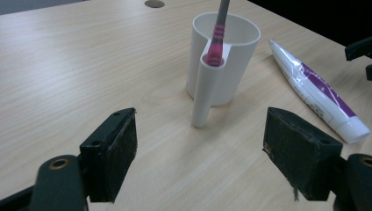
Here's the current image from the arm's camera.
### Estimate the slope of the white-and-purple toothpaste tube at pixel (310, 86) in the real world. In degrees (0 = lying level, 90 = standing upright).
3 degrees

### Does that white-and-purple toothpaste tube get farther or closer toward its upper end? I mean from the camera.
Farther

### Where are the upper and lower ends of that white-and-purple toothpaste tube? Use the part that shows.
(268, 42) and (361, 139)

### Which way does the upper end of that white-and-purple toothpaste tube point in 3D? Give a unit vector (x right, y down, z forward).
[-0.32, -0.77, 0.56]

